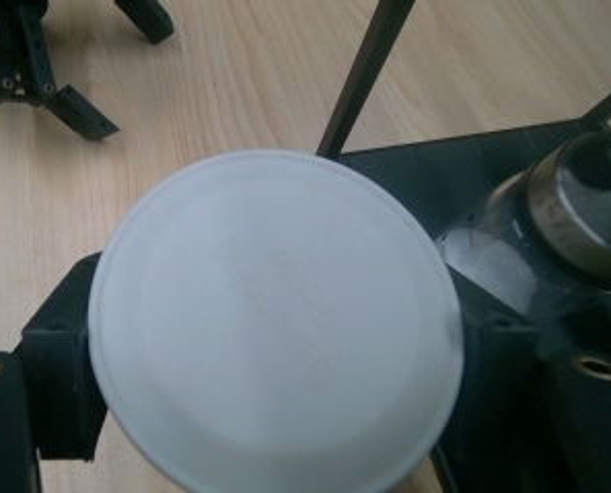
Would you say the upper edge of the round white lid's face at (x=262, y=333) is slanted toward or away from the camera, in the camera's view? Away from the camera.
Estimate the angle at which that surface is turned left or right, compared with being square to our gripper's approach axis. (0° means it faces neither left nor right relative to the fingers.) Right by 1 degree.
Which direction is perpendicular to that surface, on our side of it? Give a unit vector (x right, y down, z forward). [0.21, -0.38, -0.90]
